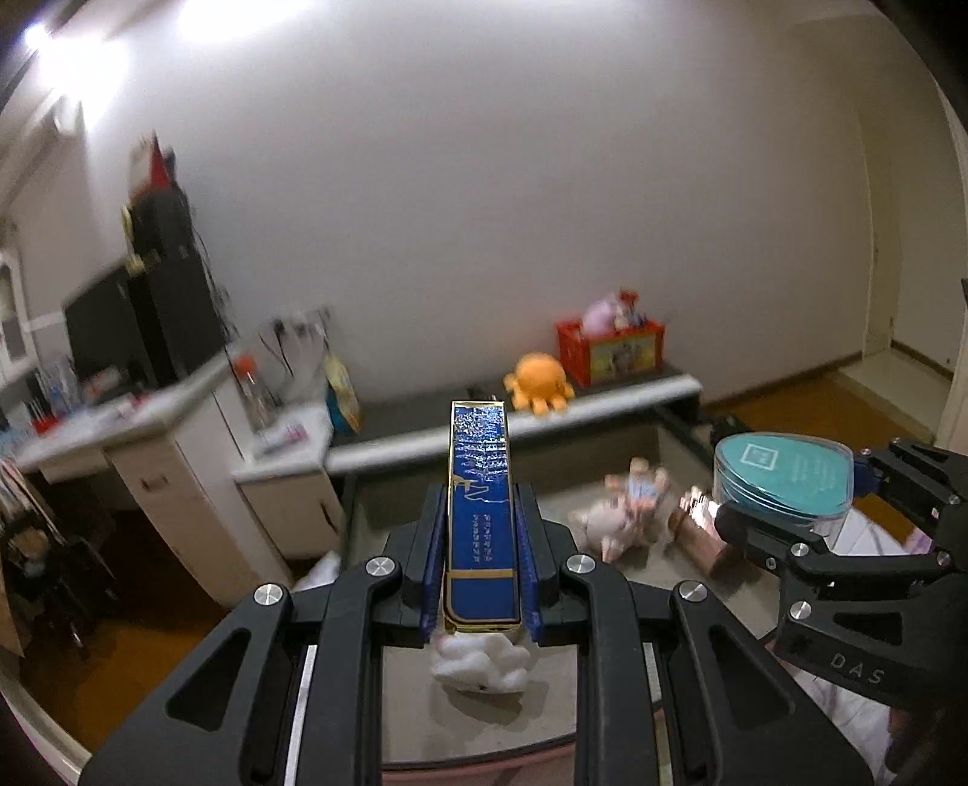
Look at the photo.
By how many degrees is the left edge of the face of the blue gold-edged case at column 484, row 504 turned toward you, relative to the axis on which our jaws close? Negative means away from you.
1
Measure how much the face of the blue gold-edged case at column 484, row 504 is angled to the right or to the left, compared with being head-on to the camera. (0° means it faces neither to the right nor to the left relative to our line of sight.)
3° to the right
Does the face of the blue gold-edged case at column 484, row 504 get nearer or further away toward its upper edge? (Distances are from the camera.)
further away
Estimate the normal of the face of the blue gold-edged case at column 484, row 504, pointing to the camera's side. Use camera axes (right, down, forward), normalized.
[0.04, -0.75, -0.66]
